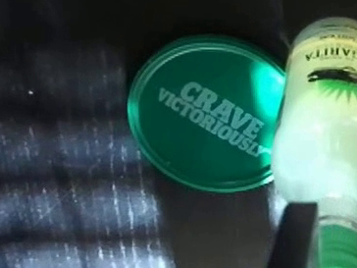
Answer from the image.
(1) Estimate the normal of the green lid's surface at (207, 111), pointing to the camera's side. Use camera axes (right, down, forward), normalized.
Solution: x=-0.19, y=0.48, z=-0.86
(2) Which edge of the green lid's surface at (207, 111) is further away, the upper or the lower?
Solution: lower
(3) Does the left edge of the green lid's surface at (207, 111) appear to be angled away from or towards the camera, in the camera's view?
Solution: away
